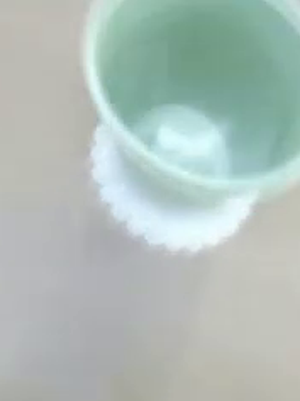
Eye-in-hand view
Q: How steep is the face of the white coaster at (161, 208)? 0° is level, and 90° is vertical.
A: 1 deg.
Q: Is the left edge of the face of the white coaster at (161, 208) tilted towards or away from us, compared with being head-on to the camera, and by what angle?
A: Towards by 5 deg.
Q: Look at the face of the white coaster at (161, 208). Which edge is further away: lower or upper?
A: Upper.
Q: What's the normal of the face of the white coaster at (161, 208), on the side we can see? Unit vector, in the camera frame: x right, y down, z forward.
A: x=0.06, y=-0.16, z=-0.99
